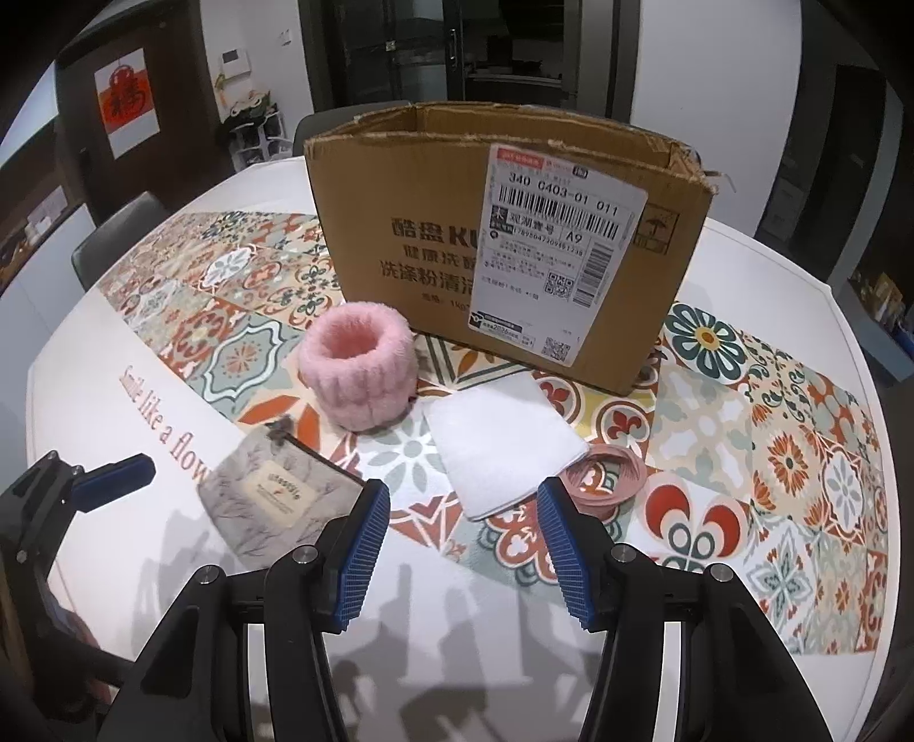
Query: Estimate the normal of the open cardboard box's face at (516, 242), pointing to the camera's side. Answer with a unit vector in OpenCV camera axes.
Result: x=-0.42, y=0.71, z=-0.56
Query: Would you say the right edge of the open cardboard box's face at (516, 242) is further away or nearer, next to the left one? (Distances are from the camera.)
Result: nearer
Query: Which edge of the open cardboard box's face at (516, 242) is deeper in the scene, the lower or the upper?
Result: lower
